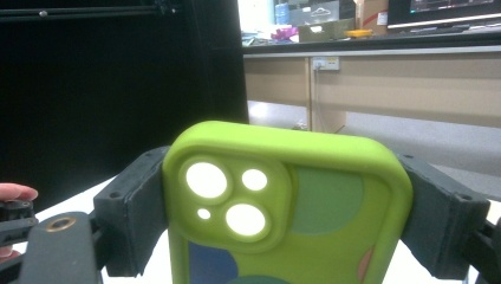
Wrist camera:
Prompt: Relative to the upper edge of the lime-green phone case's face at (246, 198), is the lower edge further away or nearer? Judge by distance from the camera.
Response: further away

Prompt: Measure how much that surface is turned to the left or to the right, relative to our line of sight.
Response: to the left by 7 degrees

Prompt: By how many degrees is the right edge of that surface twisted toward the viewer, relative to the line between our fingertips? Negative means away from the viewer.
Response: 6

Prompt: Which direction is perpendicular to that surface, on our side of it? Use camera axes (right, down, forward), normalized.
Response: x=-0.10, y=0.28, z=-0.95

